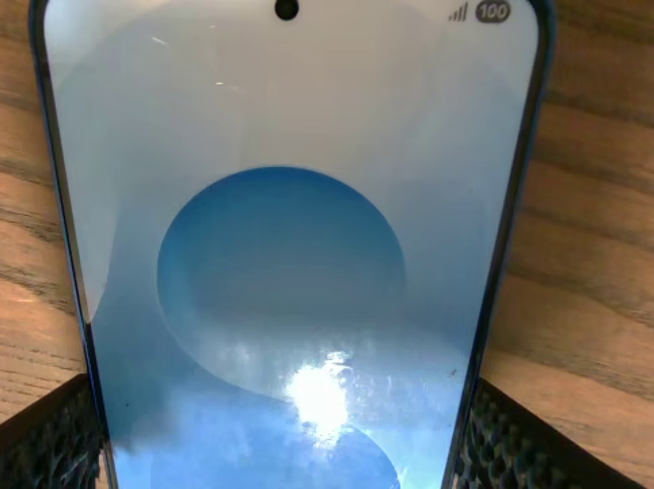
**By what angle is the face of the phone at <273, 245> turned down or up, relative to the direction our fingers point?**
5 degrees up.

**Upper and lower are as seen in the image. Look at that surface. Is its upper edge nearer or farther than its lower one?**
Nearer.

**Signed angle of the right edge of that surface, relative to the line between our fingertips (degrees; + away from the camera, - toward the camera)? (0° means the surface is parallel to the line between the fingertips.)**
-2

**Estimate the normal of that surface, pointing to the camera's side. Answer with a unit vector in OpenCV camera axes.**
(0.06, 0.35, -0.93)

